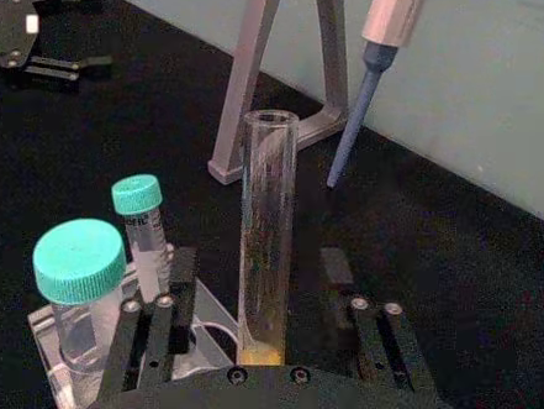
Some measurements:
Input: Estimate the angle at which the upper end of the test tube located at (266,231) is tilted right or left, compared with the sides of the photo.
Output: right by 4°
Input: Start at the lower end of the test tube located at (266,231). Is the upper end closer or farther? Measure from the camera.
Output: closer
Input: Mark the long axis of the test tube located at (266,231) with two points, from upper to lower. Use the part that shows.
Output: (273,111) and (257,365)
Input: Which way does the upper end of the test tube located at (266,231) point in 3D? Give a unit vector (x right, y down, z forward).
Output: (0.06, -0.90, -0.43)
